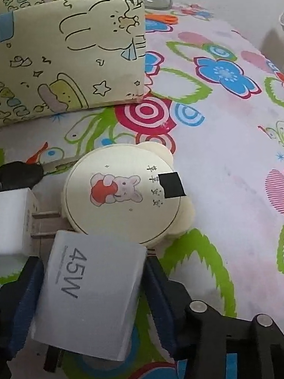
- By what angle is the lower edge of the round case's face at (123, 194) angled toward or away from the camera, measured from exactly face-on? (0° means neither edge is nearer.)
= toward the camera by 29 deg
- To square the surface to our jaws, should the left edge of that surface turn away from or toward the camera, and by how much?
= turn it toward the camera by 7 deg
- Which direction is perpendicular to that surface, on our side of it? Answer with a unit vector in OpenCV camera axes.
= x=0.06, y=-0.50, z=-0.86
